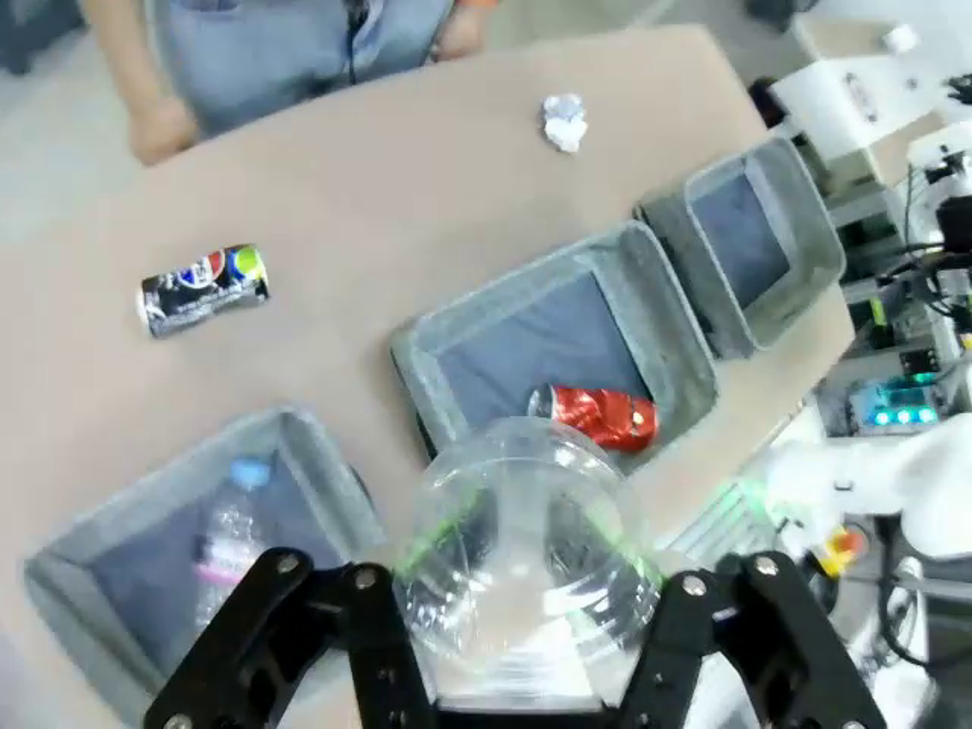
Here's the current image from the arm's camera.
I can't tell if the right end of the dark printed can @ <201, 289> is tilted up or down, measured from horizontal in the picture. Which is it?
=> Up
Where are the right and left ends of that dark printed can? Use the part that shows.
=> <263, 265> and <140, 315>
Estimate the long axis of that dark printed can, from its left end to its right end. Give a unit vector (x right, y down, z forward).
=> (0.85, -0.37, 0.37)
